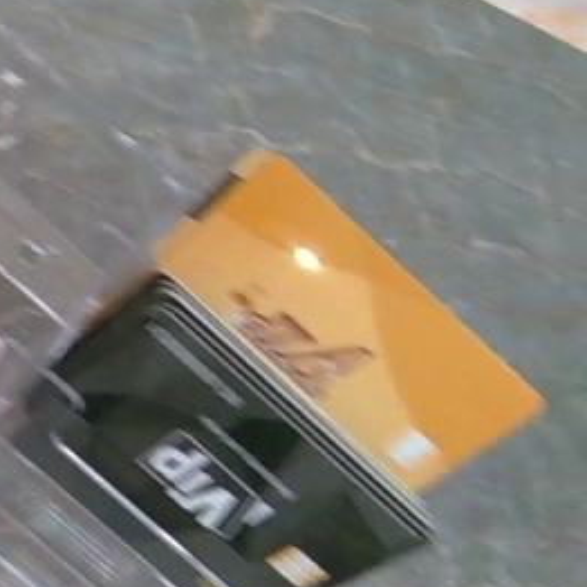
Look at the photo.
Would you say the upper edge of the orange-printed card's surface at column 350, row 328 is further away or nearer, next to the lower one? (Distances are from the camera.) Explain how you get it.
Normal (right, down, forward): x=0.20, y=0.20, z=-0.96
Result: nearer
